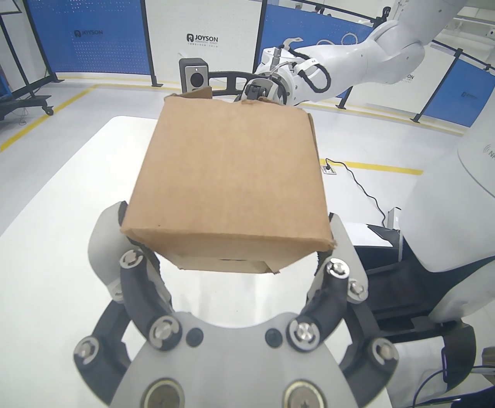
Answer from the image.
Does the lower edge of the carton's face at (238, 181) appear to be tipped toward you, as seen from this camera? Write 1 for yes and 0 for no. 1
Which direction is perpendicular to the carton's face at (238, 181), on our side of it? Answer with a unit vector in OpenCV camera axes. (0.10, -0.44, -0.89)
